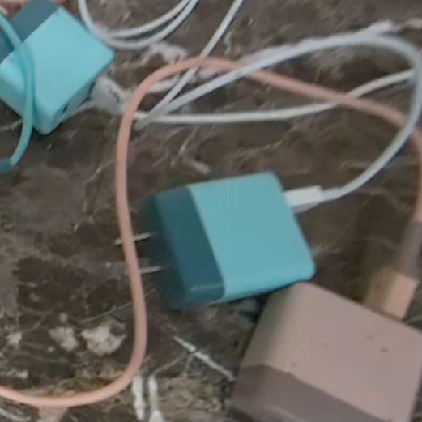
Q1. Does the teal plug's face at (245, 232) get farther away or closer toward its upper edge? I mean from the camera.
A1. Farther away.

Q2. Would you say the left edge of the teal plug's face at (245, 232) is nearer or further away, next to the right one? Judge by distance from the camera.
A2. Nearer.

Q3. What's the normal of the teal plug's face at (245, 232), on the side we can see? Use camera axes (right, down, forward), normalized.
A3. [0.41, -0.29, -0.87]

